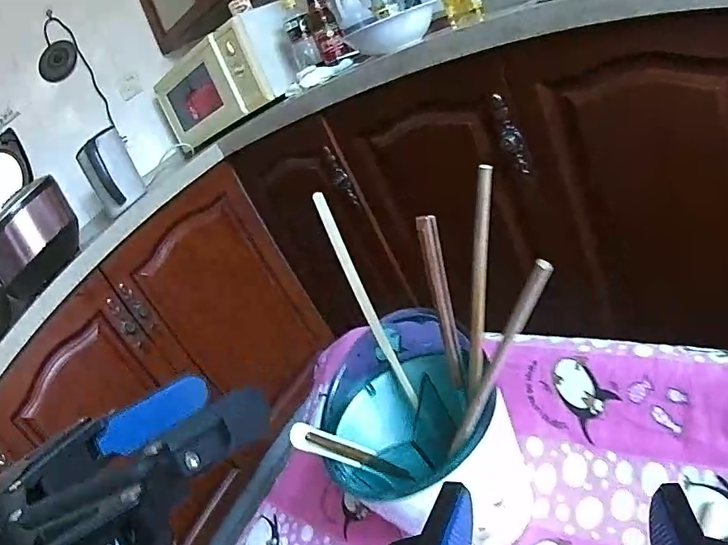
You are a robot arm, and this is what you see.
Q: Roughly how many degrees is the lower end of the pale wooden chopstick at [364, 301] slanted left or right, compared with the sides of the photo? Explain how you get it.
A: Ends: lower [417, 409]; upper [316, 192]
Result: right by 25°
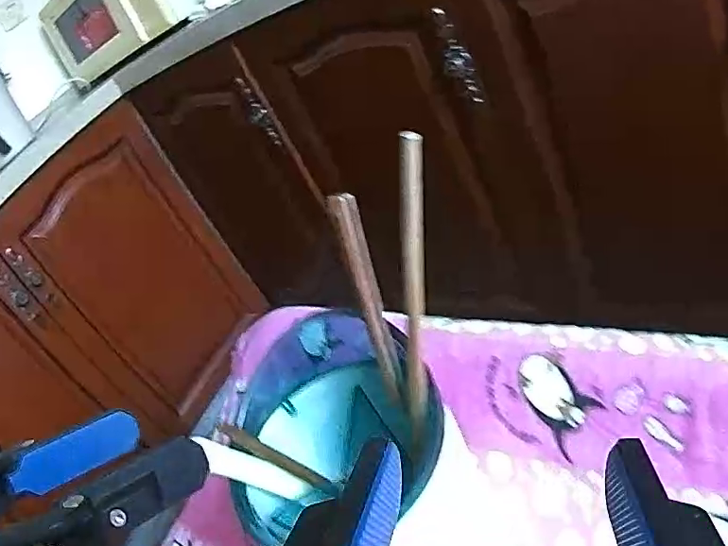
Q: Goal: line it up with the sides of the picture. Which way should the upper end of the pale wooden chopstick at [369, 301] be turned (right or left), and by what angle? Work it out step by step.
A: Ends: upper [341, 192]; lower [401, 410]
Result: turn it right by 15°
